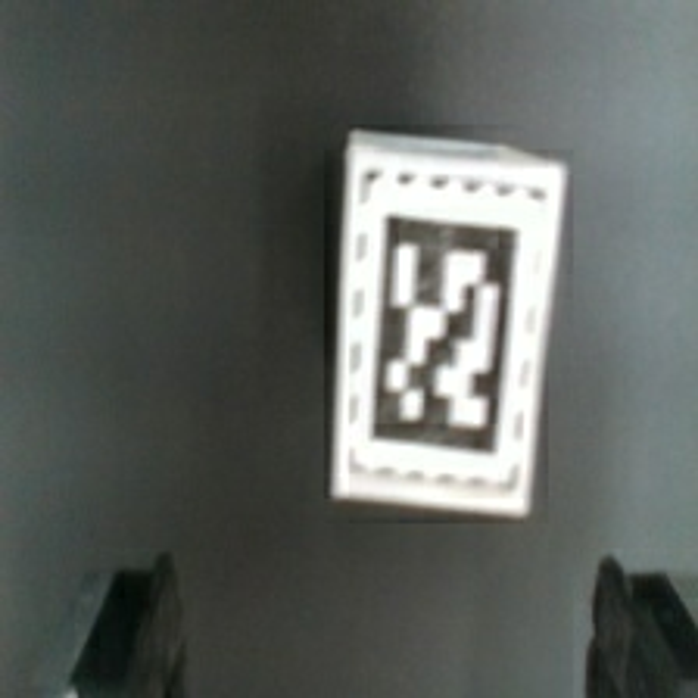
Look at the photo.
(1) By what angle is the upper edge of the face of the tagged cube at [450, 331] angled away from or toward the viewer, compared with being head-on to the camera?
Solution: 18° toward the viewer.
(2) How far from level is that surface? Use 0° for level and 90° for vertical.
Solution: 3°.
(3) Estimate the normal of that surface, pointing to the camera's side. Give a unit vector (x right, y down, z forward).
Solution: [-0.01, 0.32, -0.95]
